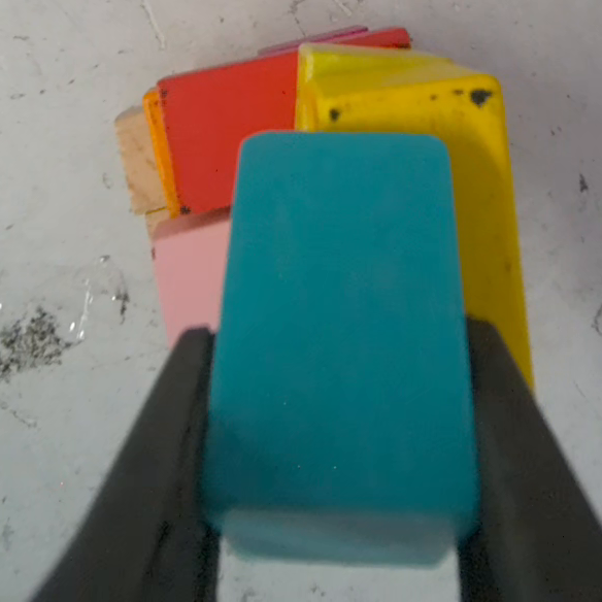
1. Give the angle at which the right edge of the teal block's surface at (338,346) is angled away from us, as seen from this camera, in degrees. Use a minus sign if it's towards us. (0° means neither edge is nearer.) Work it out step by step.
Normal (right, down, forward): x=-0.04, y=-0.30, z=-0.95
Result: 0
